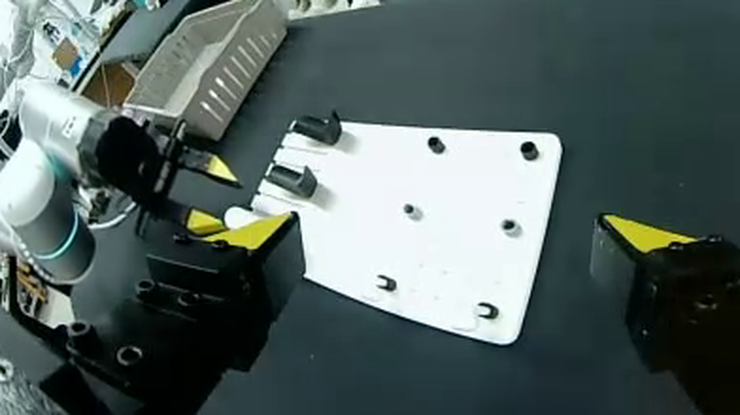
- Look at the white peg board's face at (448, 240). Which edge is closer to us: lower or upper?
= lower
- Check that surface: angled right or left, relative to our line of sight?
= left
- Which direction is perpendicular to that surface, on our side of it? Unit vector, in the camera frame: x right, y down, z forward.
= x=-0.54, y=-0.38, z=-0.75
